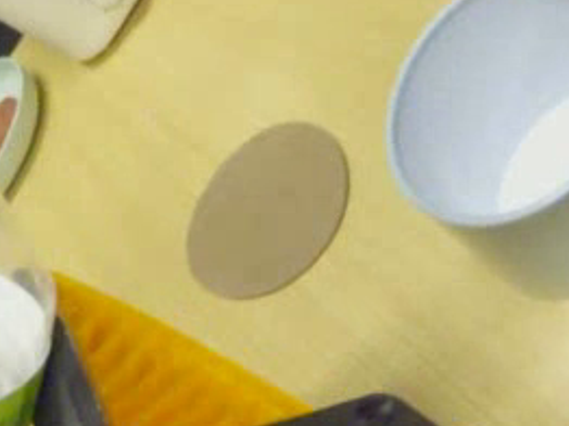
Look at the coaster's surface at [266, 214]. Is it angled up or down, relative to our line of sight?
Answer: Up
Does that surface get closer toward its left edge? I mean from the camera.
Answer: No
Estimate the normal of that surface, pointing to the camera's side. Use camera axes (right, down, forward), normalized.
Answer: [-0.63, -0.45, -0.63]
